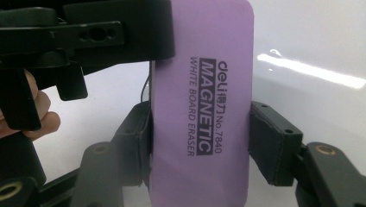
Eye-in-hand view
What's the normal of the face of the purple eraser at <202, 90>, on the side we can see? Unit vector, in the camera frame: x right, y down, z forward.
(0.22, 0.06, -0.97)

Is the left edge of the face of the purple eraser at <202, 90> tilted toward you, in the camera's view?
yes

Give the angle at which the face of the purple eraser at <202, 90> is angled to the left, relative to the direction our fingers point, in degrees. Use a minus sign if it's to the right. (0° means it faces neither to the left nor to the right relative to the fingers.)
-13

